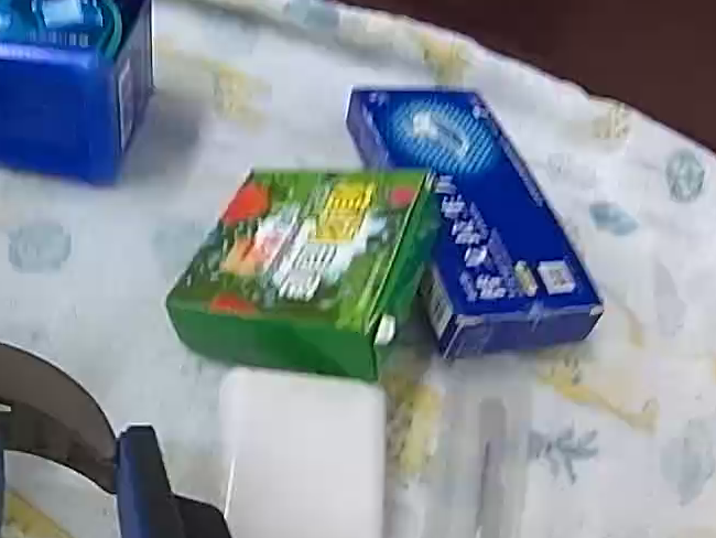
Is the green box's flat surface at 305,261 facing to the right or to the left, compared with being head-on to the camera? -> to the left
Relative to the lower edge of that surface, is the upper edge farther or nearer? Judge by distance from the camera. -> farther
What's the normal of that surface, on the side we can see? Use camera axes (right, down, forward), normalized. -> (-0.22, -0.72, -0.65)
